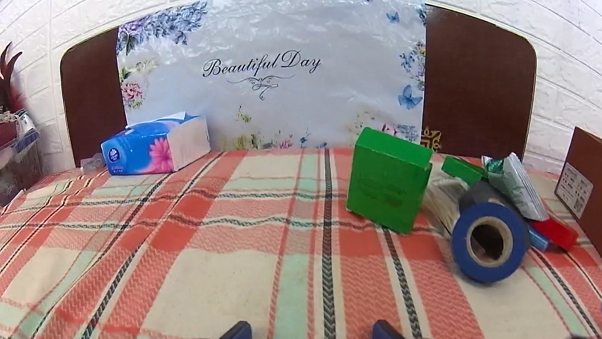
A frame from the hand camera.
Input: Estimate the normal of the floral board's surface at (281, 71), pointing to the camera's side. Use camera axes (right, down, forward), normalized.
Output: (-0.05, 0.32, -0.95)
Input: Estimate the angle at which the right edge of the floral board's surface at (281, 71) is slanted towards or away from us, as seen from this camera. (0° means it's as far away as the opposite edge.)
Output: towards us by 7°
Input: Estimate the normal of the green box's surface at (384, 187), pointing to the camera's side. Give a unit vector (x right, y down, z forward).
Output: (-0.59, 0.31, -0.75)
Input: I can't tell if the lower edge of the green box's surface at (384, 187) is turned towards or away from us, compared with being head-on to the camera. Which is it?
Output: away from us
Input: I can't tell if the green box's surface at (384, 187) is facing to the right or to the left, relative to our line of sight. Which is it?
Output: to the left
